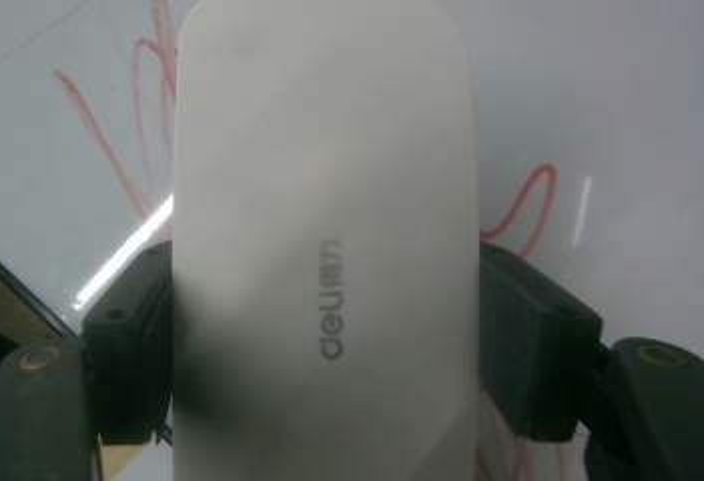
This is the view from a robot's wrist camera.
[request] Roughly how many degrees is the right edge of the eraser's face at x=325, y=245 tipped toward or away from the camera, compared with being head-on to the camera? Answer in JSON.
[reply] {"direction": "away", "degrees": 7}
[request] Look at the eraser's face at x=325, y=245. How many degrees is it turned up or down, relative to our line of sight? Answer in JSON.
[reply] {"direction": "up", "degrees": 1}
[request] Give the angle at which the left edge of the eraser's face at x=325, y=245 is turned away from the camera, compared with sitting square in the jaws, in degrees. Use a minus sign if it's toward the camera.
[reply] -1
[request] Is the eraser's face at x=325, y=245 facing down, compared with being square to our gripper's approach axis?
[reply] no
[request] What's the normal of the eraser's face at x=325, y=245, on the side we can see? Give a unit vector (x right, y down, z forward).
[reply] [0.18, -0.02, -0.98]
